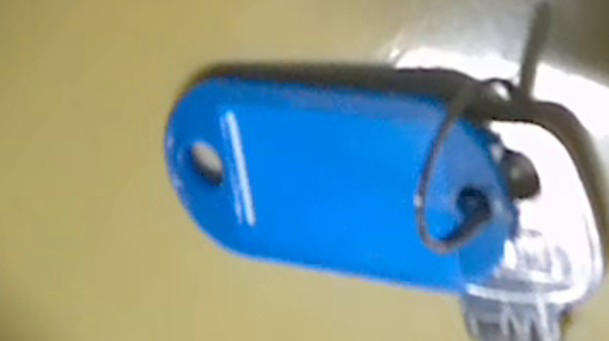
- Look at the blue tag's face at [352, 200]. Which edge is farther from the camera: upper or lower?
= the lower edge
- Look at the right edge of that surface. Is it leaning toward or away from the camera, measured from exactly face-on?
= toward the camera
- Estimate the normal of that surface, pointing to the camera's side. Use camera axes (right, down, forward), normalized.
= [-0.51, 0.41, -0.75]
